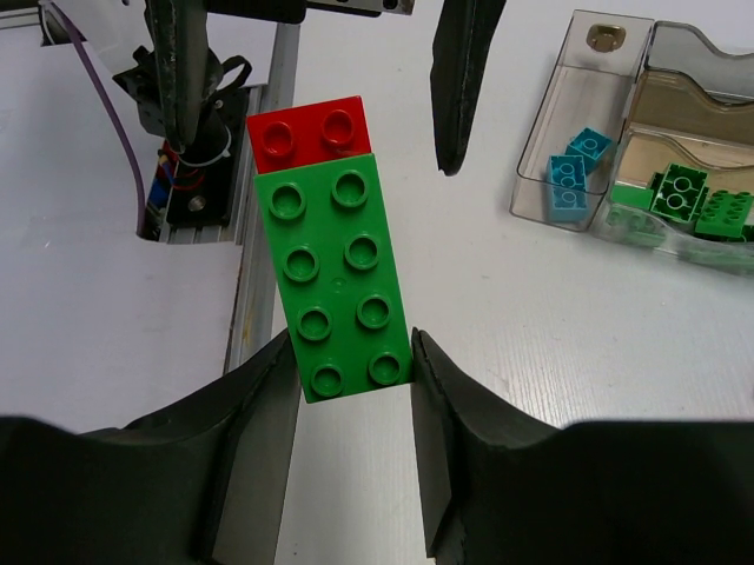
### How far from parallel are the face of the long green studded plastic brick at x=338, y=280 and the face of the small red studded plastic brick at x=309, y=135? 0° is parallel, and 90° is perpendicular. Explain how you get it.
Normal (right, down, forward): x=0.09, y=0.15, z=-0.98
Other normal: x=0.05, y=0.02, z=-1.00
Result: 8°

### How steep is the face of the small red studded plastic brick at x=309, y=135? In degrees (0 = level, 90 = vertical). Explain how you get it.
Normal (right, down, forward): x=0.05, y=0.02, z=-1.00
Up: x=-0.13, y=-0.45, z=-0.88
Result: 30°

